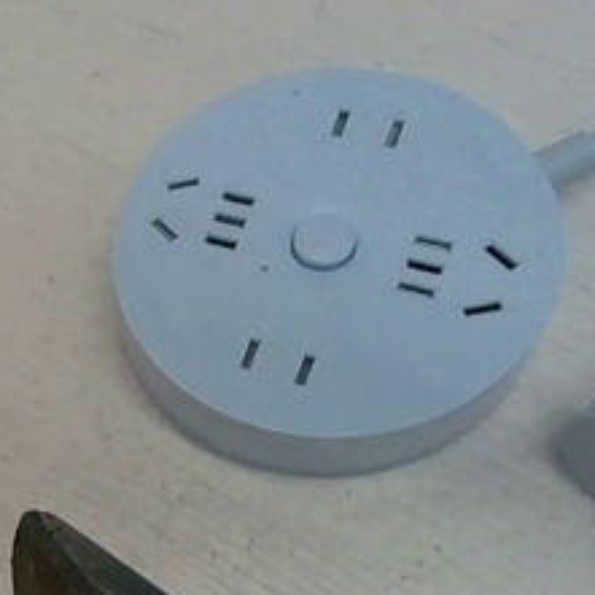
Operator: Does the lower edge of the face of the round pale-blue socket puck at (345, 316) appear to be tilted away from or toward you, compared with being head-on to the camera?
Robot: toward me
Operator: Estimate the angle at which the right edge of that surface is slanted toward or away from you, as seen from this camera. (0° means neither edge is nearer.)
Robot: away from me by 6°
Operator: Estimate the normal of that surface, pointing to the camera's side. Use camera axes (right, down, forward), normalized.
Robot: x=0.05, y=-0.43, z=-0.90
